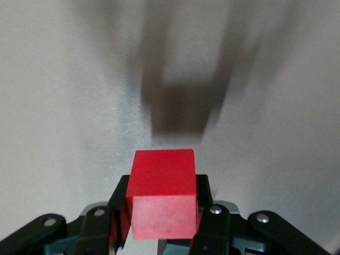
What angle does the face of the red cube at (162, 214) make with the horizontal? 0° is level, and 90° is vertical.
13°
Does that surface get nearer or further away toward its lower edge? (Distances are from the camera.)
Further away
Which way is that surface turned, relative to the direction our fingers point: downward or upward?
Down
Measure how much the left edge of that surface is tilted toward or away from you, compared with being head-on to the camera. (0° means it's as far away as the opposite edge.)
6° away
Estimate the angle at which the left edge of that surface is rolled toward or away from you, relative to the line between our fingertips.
2° away
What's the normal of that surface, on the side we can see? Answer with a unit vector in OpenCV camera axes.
x=-0.06, y=0.44, z=-0.89
